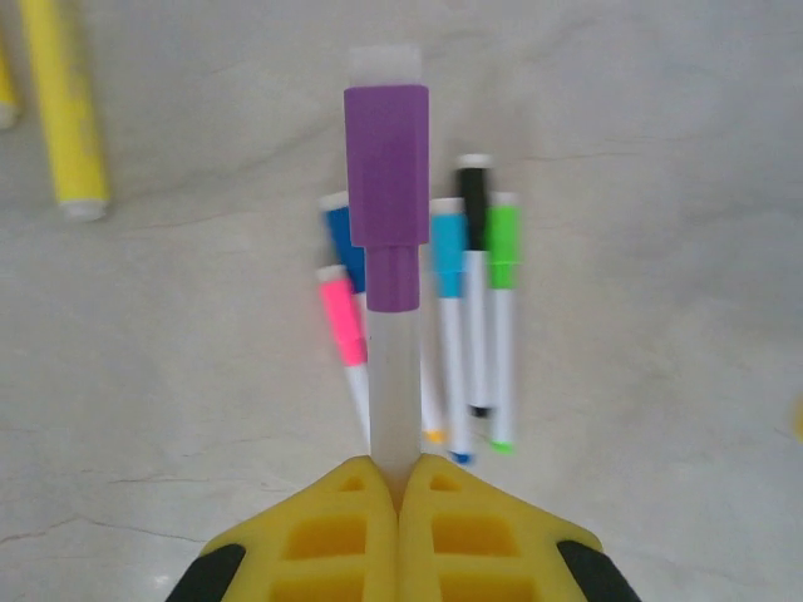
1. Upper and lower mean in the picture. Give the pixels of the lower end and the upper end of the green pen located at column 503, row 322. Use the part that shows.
column 504, row 453 and column 502, row 193
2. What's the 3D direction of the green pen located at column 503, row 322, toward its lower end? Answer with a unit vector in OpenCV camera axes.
[0.02, 1.00, 0.07]
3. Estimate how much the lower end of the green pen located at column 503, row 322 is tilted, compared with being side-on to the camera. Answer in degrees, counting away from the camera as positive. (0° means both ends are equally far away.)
7
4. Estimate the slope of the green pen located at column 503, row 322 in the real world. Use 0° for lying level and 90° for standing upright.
2 deg
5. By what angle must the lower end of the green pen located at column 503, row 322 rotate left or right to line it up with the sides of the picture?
0 deg
